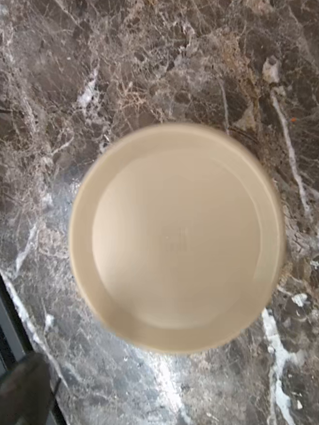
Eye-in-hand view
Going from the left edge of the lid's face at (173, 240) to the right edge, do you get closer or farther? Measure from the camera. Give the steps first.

Normal (right, down, forward): x=-0.18, y=0.15, z=-0.97
Result: closer

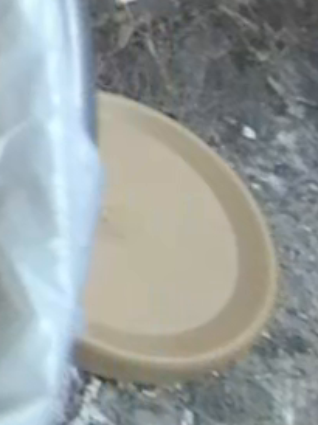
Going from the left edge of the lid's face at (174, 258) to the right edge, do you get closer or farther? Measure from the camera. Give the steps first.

Normal (right, down, forward): x=0.34, y=-0.26, z=-0.91
Result: farther

